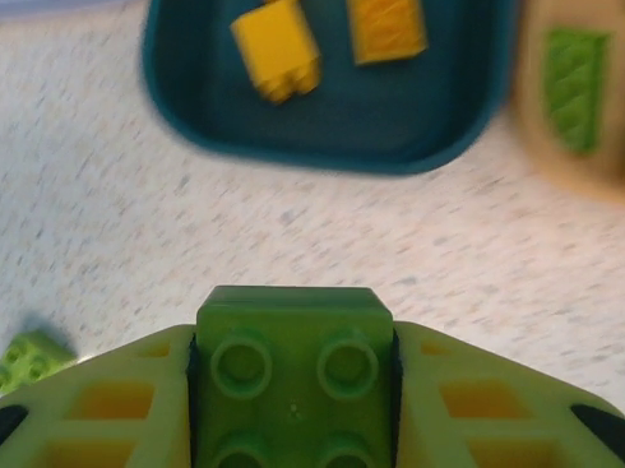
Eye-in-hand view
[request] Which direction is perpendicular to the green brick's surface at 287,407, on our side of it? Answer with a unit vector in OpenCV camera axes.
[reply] x=0.04, y=0.06, z=-1.00
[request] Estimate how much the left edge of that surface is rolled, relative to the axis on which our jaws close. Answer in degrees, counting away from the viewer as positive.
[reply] 0
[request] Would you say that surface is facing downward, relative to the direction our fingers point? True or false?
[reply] False.
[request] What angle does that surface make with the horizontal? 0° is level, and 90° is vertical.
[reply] 9 degrees.
